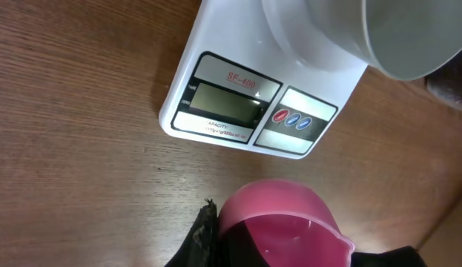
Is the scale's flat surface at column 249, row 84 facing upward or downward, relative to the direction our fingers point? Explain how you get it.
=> Normal (right, down, forward): x=0.40, y=0.54, z=-0.74
Fingers: x=-0.02, y=-0.44, z=0.90
Result: Downward
